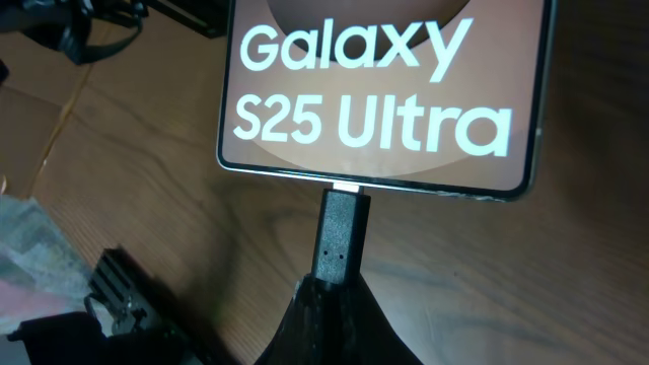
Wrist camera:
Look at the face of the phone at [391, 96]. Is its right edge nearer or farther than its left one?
Nearer.
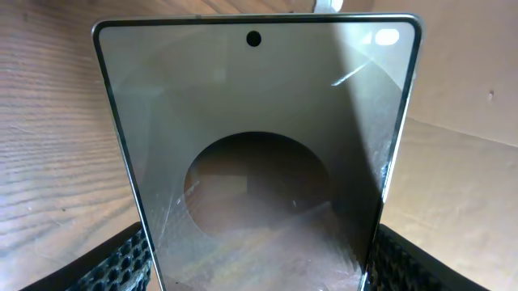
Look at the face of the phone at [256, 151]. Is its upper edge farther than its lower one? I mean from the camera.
No.
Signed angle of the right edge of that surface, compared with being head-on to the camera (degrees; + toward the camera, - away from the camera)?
2
